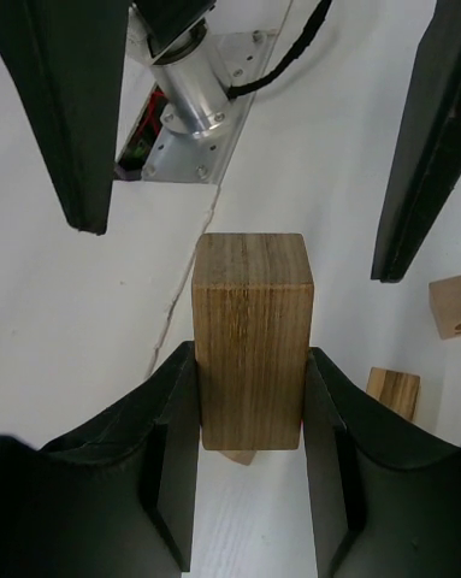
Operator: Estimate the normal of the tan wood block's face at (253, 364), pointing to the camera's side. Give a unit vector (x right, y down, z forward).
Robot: [-0.04, 0.51, -0.86]
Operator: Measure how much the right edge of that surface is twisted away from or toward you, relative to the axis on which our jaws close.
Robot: 0 degrees.
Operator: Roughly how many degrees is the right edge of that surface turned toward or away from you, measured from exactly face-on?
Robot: 0 degrees.
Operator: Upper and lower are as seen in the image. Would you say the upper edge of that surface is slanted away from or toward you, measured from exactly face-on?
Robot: Toward.
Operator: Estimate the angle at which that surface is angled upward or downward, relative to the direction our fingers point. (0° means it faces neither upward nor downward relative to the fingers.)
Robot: 18 degrees up.
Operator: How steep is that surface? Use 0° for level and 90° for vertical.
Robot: 60 degrees.
